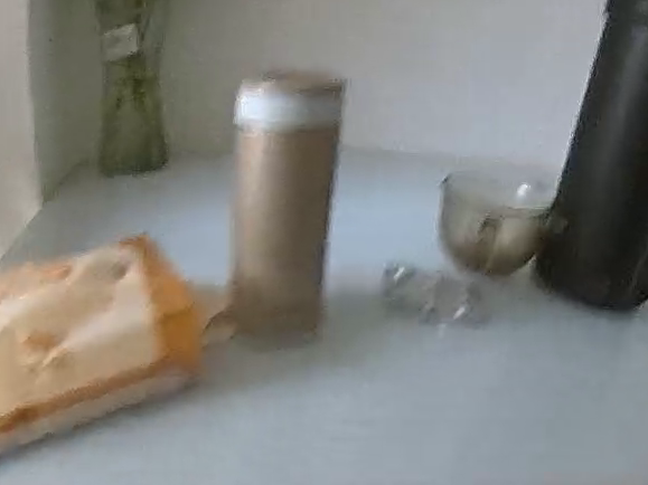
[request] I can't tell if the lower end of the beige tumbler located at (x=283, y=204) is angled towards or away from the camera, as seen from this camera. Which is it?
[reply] Away
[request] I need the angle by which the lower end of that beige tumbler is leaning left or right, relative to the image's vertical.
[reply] 5° left
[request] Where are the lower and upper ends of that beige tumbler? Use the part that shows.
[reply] (x=274, y=339) and (x=296, y=72)
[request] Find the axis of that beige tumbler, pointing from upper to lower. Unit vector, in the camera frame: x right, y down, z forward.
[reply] x=-0.08, y=0.91, z=0.41
